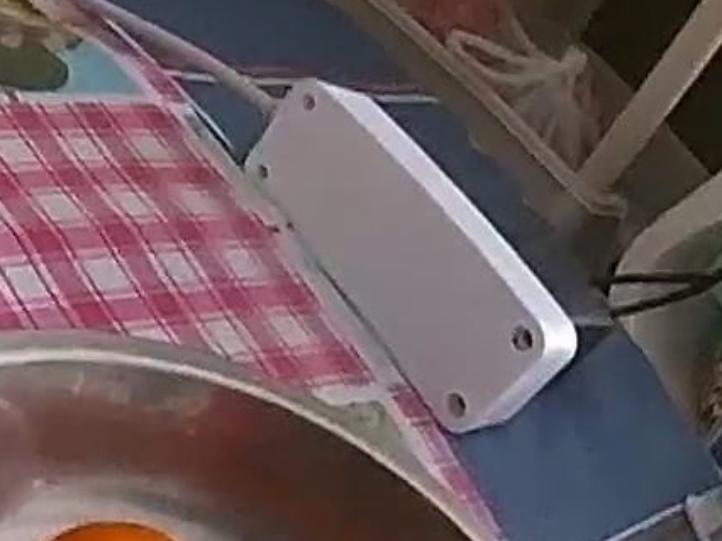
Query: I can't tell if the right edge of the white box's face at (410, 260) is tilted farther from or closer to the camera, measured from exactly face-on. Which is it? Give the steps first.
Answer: Normal (right, down, forward): x=-0.53, y=0.00, z=-0.85
Result: closer
